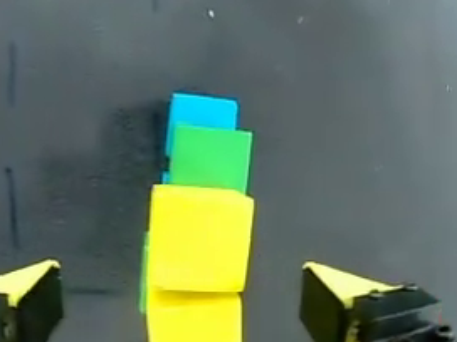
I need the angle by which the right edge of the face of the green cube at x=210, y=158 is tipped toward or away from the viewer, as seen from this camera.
10 degrees away
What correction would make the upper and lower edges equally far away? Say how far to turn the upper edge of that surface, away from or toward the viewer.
turn it 4 degrees away from the viewer
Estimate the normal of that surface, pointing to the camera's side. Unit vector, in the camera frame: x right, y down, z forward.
[0.22, 0.11, -0.97]
